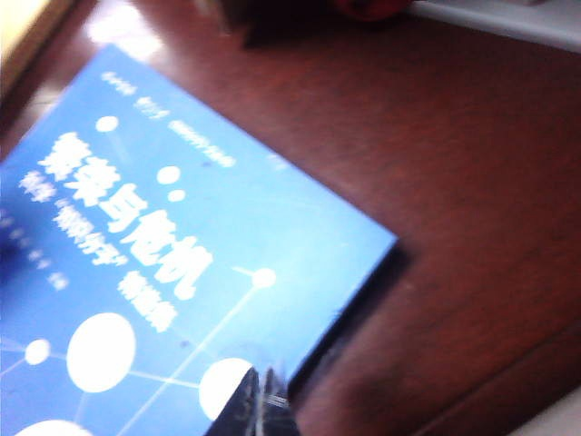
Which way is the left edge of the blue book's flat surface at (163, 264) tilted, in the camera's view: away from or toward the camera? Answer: away
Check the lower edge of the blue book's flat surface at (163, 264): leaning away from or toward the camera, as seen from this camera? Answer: toward
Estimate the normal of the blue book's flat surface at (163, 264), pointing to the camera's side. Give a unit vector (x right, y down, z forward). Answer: x=-0.23, y=-0.28, z=-0.93
